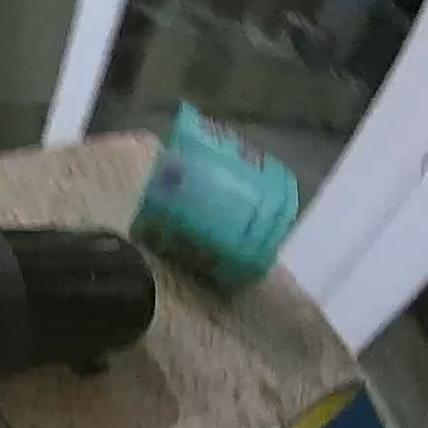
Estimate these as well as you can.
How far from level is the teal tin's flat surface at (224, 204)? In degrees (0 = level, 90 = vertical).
62 degrees
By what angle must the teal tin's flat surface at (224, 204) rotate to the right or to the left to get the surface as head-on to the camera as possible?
turn it to the left by 10 degrees
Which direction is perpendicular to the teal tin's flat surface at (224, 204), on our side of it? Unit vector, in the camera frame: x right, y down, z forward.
x=0.15, y=0.10, z=-0.98
